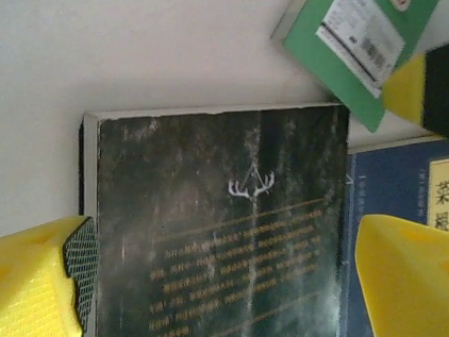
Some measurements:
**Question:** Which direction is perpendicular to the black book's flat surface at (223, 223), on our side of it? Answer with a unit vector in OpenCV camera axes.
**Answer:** [0.57, 0.24, -0.78]

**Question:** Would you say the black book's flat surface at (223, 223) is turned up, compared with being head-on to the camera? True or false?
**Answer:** False

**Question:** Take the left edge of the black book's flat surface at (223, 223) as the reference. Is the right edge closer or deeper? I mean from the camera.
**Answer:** Deeper

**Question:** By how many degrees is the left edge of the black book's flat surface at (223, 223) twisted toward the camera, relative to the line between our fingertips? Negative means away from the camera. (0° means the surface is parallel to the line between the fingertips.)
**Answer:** 35

